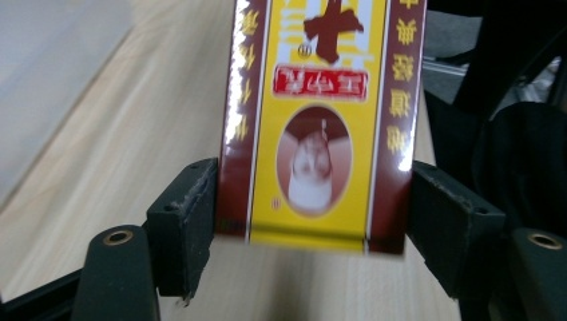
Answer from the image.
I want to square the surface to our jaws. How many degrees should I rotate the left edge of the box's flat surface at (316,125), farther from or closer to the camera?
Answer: Turn it 5 degrees closer to the camera
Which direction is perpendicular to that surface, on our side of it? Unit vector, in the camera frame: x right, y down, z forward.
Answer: (-0.09, -0.02, -1.00)
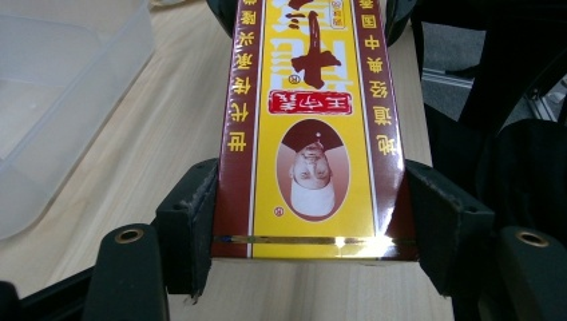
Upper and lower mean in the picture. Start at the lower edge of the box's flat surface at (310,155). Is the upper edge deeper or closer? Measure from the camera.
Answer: Deeper
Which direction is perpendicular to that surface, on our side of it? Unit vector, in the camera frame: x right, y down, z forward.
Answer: (-0.01, -0.27, -0.96)
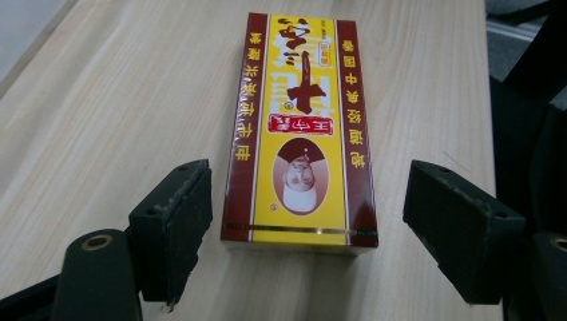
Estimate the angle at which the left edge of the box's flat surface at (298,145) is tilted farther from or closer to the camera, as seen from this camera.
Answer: 8 degrees closer to the camera
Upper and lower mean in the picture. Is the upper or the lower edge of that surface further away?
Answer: The upper edge
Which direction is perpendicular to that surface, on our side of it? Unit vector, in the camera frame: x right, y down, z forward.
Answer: (0.07, -0.42, -0.90)
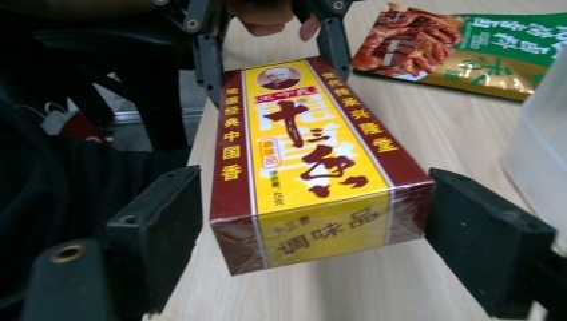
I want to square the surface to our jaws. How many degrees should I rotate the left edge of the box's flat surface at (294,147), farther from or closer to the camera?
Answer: Turn it 7 degrees closer to the camera
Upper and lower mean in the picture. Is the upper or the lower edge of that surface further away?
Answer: The upper edge
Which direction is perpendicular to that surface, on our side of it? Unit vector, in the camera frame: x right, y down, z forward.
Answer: (-0.11, -0.77, -0.63)
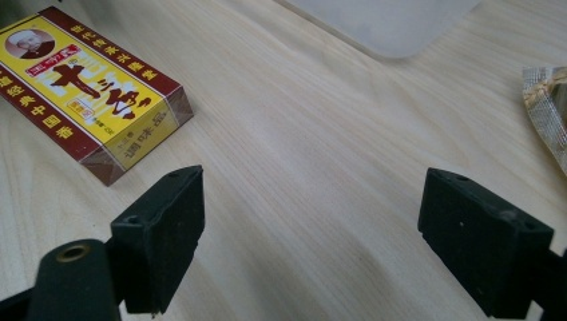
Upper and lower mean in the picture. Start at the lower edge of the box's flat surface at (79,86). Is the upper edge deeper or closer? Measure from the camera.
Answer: Deeper
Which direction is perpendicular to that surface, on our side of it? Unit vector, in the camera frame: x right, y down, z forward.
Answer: (0.00, -0.53, -0.85)
